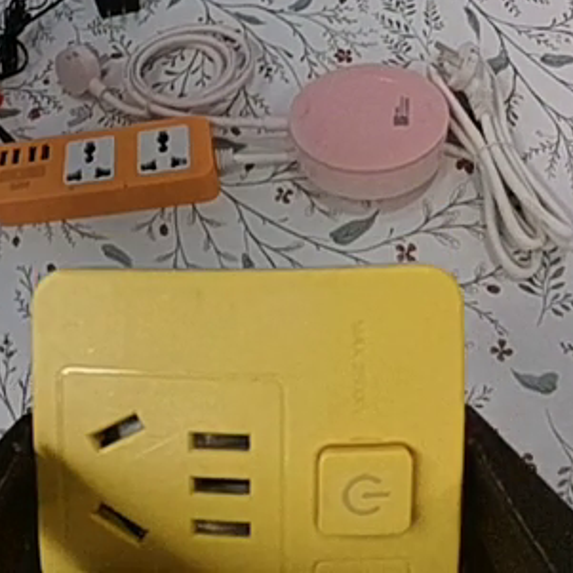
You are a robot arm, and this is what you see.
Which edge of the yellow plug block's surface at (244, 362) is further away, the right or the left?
the left edge
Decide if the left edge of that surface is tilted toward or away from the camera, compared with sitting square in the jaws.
away from the camera
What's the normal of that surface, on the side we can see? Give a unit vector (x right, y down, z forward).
(-0.09, -0.05, -0.99)
